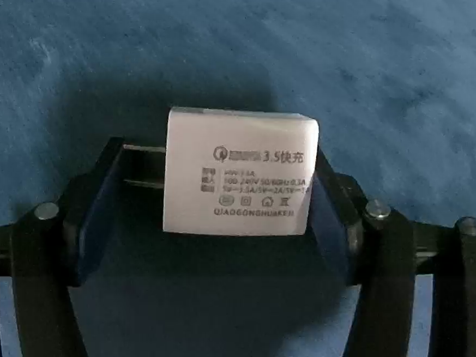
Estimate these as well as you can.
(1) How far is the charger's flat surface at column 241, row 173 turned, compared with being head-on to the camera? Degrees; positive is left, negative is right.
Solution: -5
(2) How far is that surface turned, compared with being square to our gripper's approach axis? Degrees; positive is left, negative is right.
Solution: 0
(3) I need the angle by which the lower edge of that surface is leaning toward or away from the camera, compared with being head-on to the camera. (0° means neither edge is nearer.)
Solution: away by 7°
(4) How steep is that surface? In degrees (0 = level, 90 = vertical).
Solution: 8°
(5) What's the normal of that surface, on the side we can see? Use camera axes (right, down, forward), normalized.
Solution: x=0.09, y=0.13, z=-0.99
